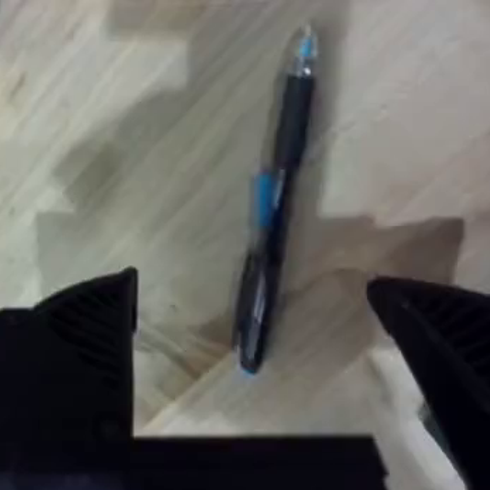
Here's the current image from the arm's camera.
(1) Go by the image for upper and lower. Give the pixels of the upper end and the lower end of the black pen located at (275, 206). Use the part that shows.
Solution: (311, 26) and (242, 370)
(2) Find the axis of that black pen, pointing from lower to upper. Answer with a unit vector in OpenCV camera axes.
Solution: [0.17, -0.95, -0.27]
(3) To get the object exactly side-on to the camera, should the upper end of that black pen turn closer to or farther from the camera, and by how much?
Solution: turn it farther from the camera by 12 degrees
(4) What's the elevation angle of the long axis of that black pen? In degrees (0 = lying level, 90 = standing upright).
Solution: 1 degree
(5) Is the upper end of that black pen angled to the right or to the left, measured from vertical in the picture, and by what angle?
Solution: to the right by 11 degrees
